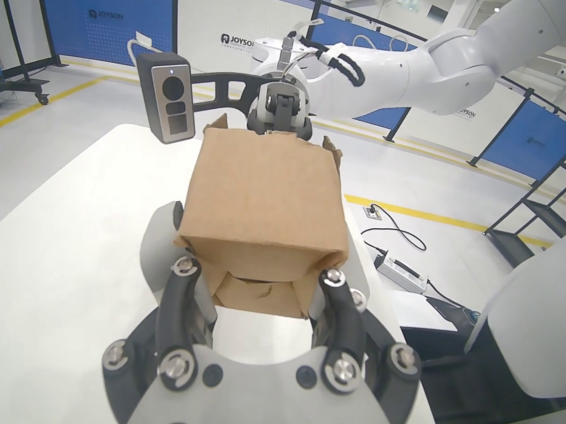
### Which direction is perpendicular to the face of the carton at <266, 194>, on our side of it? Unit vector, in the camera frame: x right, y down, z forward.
[0.12, -0.50, -0.86]

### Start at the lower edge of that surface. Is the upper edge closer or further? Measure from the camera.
Further.

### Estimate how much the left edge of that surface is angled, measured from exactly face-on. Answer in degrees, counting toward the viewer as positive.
4

